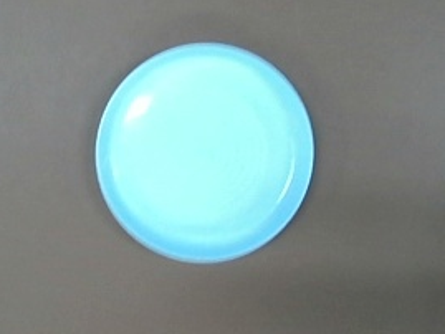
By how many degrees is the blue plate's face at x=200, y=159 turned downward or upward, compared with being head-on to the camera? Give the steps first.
Normal (right, down, forward): (0.04, 0.05, -1.00)
Result: 2 deg downward
